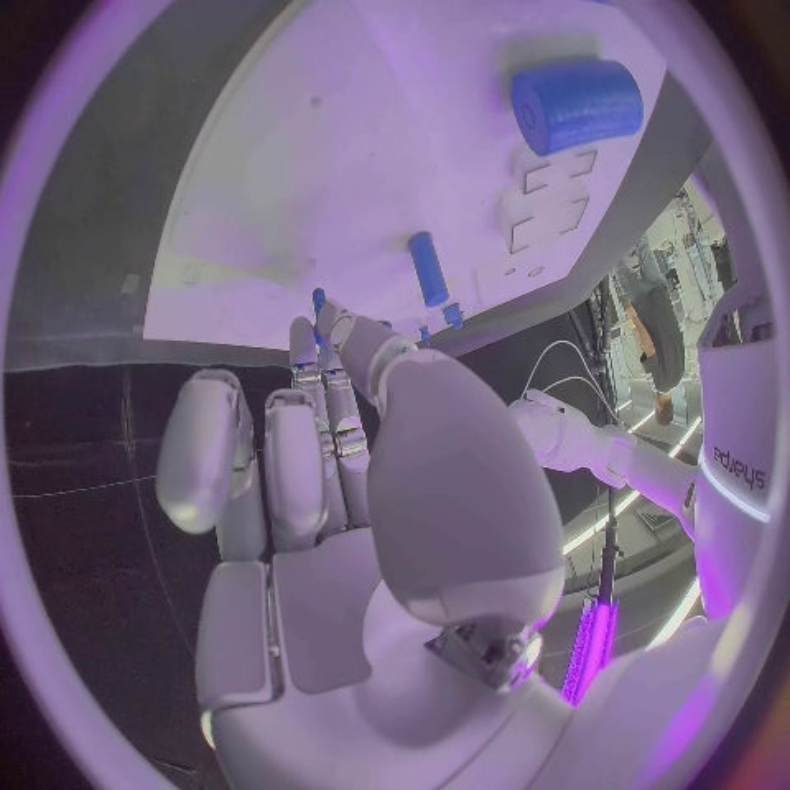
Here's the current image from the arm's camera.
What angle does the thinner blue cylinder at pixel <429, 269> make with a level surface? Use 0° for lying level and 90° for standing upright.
83°.
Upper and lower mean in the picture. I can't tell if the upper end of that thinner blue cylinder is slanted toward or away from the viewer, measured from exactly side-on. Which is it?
Away.
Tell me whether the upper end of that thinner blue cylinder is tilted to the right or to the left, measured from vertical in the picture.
Left.
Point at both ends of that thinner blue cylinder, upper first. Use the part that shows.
<417, 233> and <440, 304>
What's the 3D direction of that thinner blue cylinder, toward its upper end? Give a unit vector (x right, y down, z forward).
[-0.25, -0.95, 0.18]
